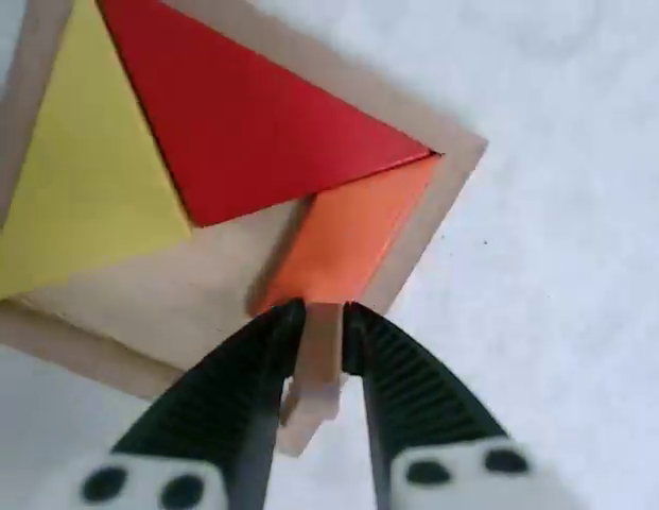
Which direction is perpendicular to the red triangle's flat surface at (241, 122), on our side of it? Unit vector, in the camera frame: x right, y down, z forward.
[-0.02, 0.34, -0.94]
